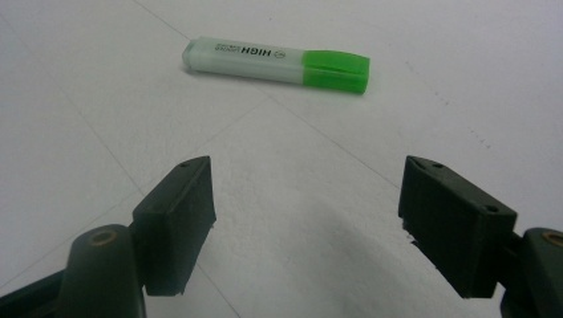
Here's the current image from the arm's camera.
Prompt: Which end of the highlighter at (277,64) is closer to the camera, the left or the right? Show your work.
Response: Ends: right (369,75); left (182,52)
Axis, left to right (right, down, forward): (0.98, 0.17, -0.14)
Result: the right end

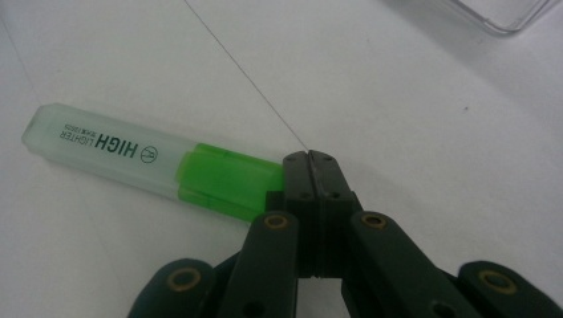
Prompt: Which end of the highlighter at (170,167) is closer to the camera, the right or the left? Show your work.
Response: Ends: right (279,197); left (27,126)
Axis, left to right (right, down, forward): (0.95, 0.24, -0.21)
Result: the right end

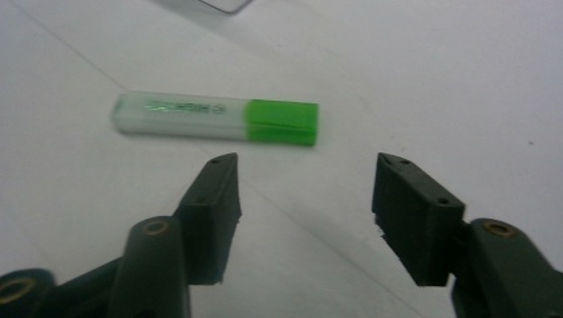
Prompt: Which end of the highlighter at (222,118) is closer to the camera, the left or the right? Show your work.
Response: Ends: right (318,126); left (112,110)
Axis, left to right (right, down, forward): (0.99, 0.09, -0.07)
Result: the right end

